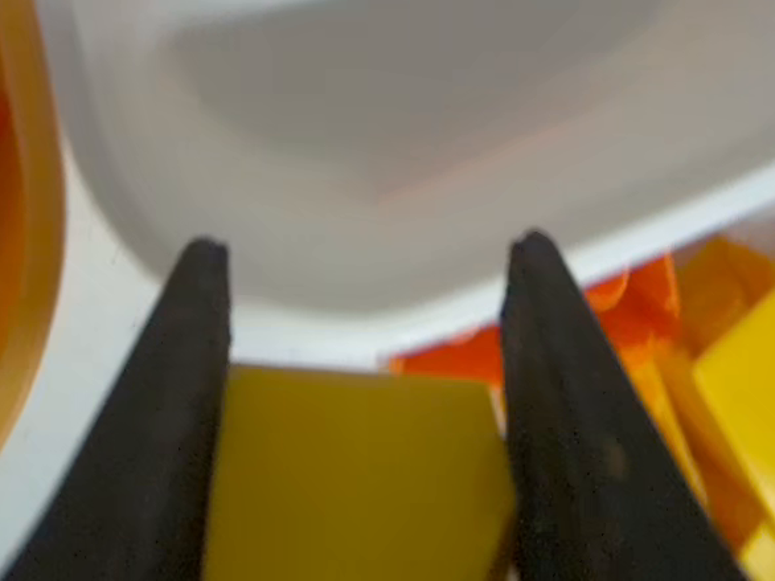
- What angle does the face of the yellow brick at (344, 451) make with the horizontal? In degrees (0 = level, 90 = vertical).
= 38 degrees.
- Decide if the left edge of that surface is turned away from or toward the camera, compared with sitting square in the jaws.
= Toward.
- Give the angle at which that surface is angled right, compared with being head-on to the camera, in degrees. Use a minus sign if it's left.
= 18
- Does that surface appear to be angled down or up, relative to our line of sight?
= Up.
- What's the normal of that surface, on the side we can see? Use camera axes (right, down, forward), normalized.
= x=0.33, y=-0.37, z=-0.87
